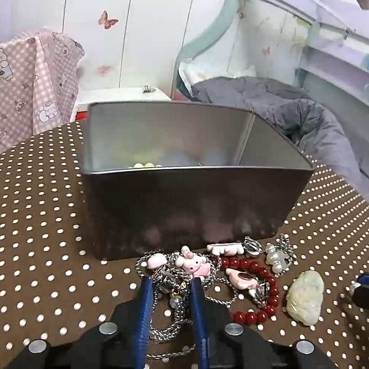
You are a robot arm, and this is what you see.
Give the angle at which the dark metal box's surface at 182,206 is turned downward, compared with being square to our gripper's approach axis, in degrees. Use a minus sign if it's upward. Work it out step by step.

Normal (right, down, forward): (0.28, 0.62, -0.73)
Fingers: (-0.07, -0.09, 0.99)
Result: 35

